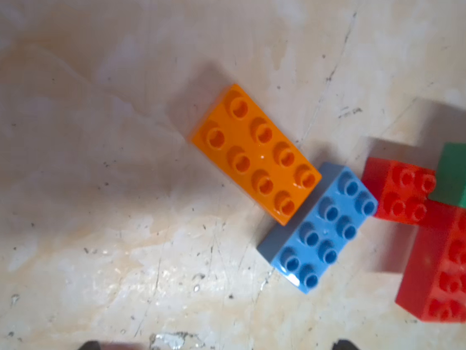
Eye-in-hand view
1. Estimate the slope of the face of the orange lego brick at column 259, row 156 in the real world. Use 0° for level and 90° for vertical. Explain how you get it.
Normal (right, down, forward): [0.33, 0.15, -0.93]
Up: [0.31, 0.15, -0.94]
Result: 1°
